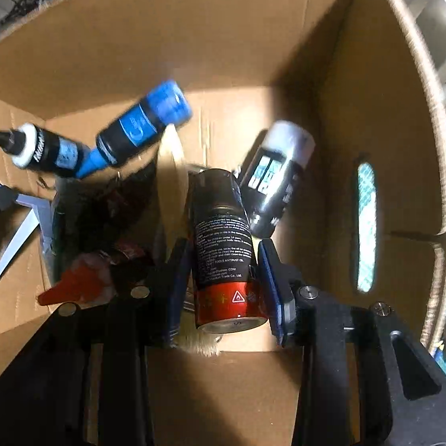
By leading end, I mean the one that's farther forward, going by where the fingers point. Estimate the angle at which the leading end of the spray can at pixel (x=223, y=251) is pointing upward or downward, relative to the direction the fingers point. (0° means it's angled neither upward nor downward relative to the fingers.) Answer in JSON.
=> {"direction": "up", "degrees": 30}
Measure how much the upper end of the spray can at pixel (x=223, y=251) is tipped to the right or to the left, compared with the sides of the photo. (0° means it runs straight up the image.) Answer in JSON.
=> {"direction": "left", "degrees": 5}
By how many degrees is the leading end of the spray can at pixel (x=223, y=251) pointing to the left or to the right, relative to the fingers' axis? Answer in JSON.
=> {"direction": "left", "degrees": 5}
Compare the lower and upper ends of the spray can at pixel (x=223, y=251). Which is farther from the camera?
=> The upper end
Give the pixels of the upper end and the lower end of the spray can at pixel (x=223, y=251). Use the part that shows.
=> (x=215, y=168) and (x=230, y=332)
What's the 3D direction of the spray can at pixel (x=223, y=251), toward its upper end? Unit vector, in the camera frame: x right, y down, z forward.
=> [-0.08, -0.80, 0.59]
